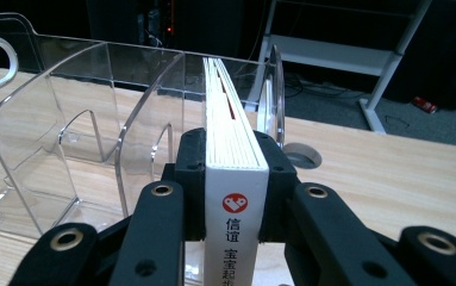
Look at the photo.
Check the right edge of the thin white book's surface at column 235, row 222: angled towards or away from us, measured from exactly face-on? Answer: away
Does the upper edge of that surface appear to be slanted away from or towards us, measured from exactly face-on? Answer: towards
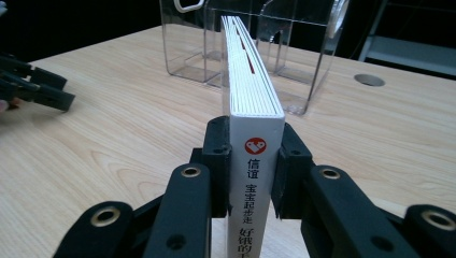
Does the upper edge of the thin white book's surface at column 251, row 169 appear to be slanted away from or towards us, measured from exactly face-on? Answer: towards
